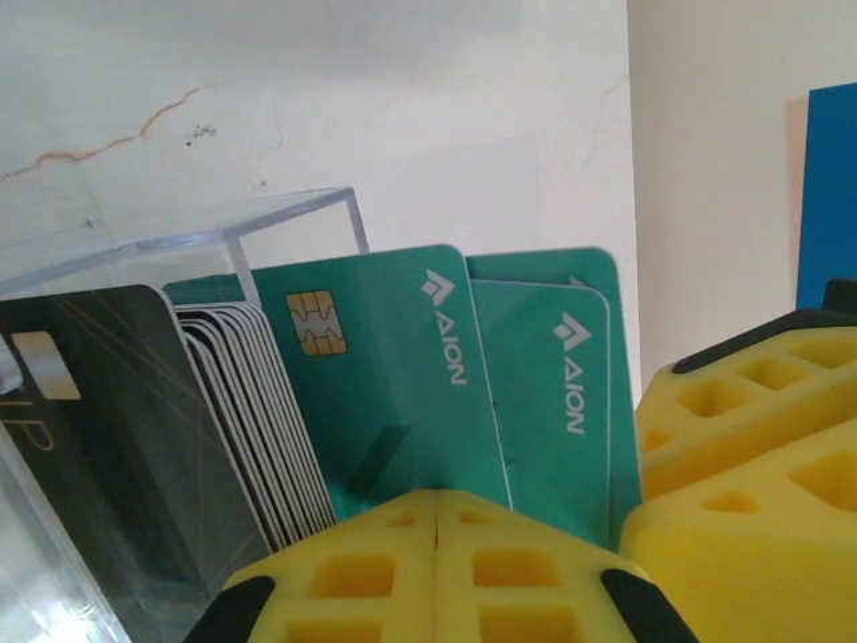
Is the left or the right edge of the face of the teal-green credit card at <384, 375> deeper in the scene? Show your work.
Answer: Normal (right, down, forward): x=-0.31, y=0.37, z=-0.87
Result: left
